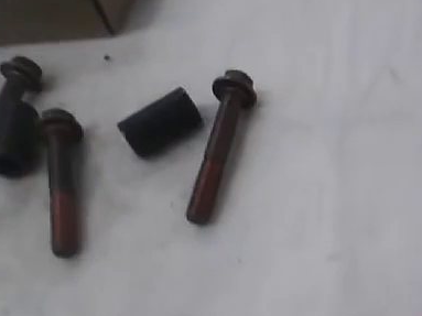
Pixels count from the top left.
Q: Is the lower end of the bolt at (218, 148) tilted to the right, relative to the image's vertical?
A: no
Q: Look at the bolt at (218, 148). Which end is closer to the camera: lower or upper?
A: lower
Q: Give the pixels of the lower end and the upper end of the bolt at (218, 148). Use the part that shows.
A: (195, 224) and (242, 72)
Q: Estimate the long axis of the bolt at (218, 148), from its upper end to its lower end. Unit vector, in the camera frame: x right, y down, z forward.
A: x=-0.26, y=0.81, z=-0.53
